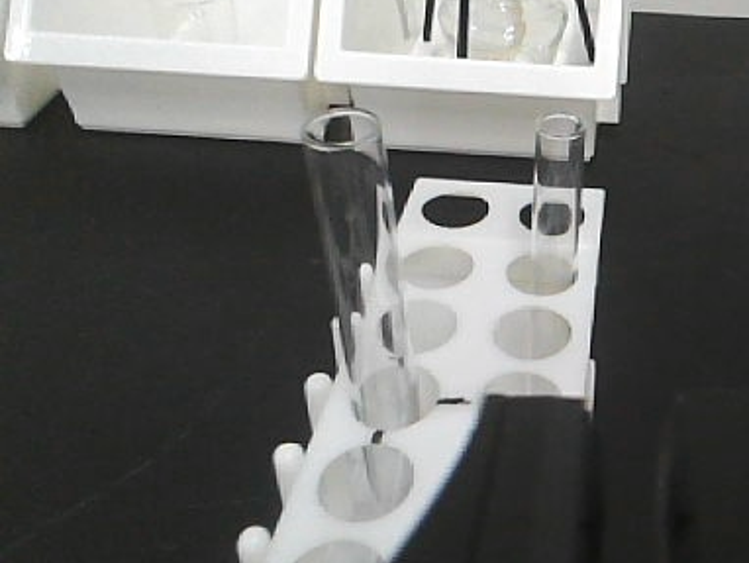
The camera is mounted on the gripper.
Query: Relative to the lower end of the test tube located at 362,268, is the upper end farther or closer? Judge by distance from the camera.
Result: Closer.
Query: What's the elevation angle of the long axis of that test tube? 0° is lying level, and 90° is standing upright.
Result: 88 degrees.
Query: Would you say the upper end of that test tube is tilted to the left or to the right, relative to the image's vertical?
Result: Left.
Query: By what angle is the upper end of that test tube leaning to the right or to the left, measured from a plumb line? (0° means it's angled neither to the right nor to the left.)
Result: Left by 1 degree.
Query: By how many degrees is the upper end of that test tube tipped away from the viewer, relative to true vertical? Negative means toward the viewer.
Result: 2
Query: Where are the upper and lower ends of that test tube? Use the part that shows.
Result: 337,108 and 387,429
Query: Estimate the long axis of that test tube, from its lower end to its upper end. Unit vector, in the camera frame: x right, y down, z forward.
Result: (-0.12, -0.79, -0.60)
